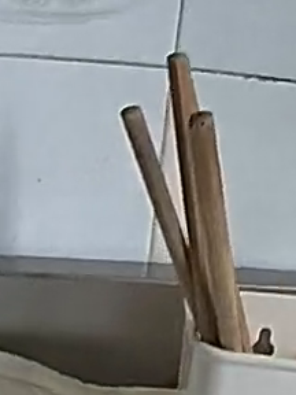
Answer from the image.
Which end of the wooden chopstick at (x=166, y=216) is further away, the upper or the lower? Lower.
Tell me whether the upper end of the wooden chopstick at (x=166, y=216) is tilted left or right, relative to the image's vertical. Left.
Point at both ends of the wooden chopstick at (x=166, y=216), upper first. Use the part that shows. (x=129, y=105) and (x=203, y=327)
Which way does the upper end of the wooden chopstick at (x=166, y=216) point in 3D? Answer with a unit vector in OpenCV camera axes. (-0.29, -0.85, -0.44)
